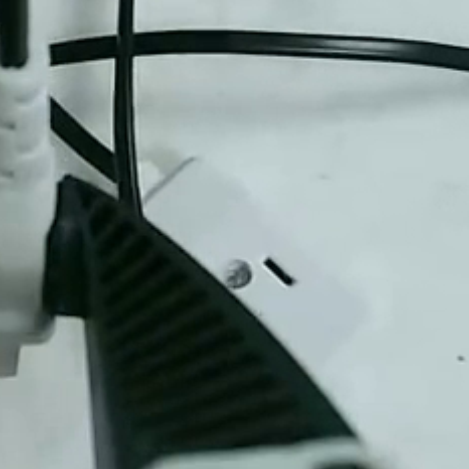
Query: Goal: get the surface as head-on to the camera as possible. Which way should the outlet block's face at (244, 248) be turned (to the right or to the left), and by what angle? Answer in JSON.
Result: {"turn": "left", "degrees": 2}
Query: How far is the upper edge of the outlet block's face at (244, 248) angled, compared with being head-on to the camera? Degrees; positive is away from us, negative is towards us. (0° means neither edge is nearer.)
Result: 19
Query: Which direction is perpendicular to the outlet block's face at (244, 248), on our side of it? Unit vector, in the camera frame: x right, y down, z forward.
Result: x=0.02, y=-0.34, z=-0.94
